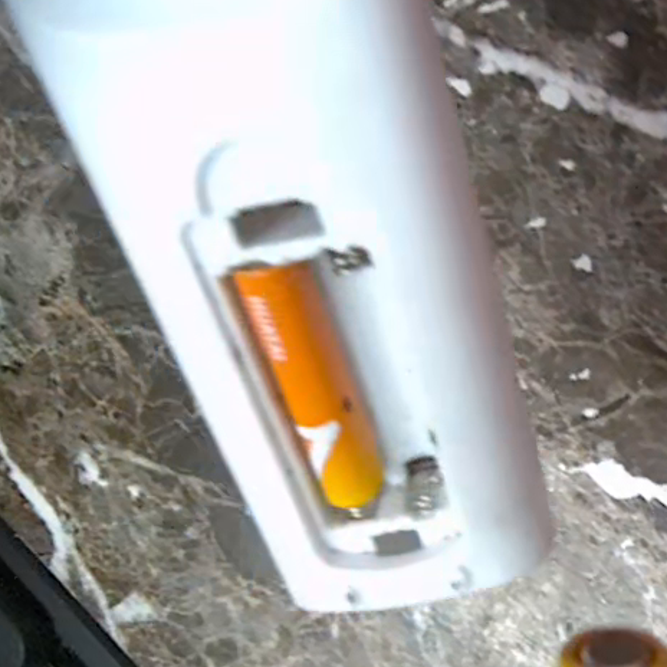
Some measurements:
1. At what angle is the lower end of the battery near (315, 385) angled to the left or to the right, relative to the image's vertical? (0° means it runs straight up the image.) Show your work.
Ends: lower (364, 508); upper (265, 258)
Result: 22 degrees right
